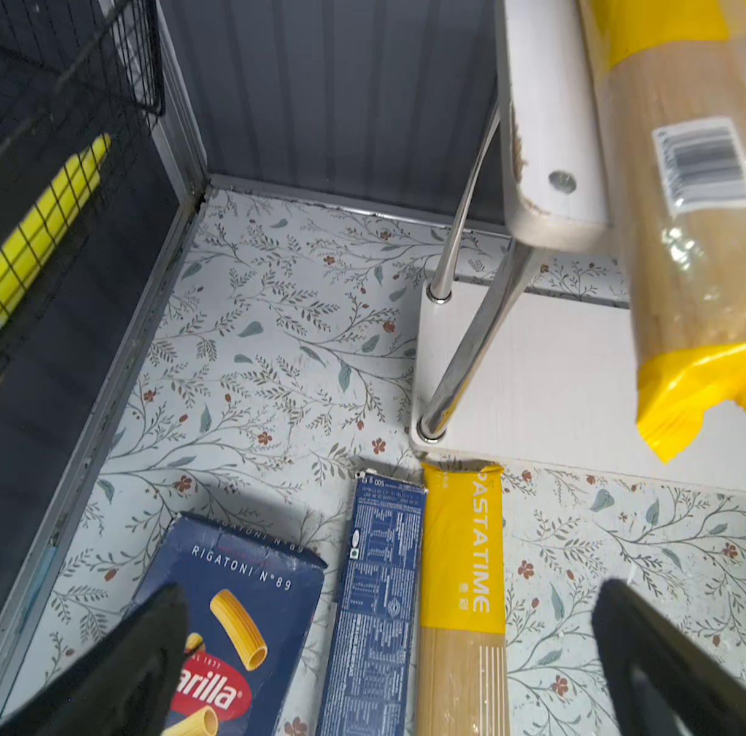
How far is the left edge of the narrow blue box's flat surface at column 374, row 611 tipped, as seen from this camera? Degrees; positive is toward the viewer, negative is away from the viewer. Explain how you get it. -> Normal (right, down, forward): [0.07, -0.44, -0.89]
Result: 4
